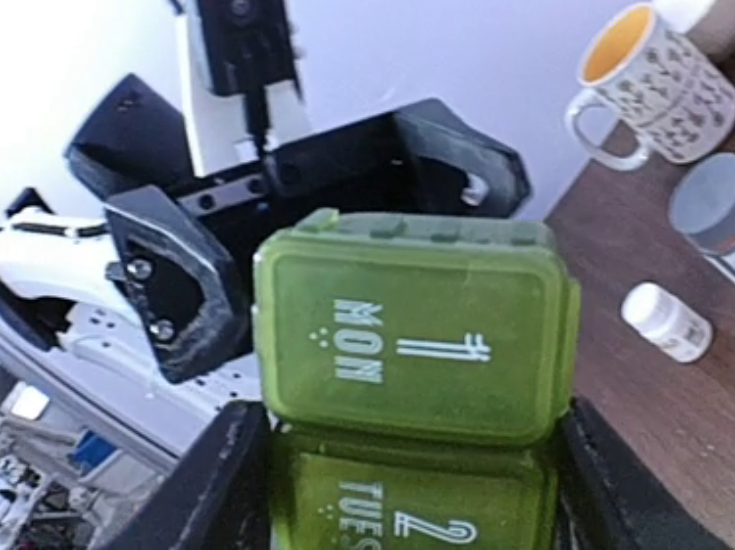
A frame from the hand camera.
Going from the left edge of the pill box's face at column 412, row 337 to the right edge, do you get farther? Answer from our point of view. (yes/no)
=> no
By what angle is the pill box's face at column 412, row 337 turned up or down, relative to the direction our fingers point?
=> up by 26°
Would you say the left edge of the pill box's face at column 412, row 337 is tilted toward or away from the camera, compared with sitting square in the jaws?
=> away
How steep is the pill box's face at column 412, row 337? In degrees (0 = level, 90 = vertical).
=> 71°
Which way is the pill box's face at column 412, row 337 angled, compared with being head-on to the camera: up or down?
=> down
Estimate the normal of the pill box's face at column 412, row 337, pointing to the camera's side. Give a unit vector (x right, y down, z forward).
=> x=-0.25, y=0.25, z=-0.93
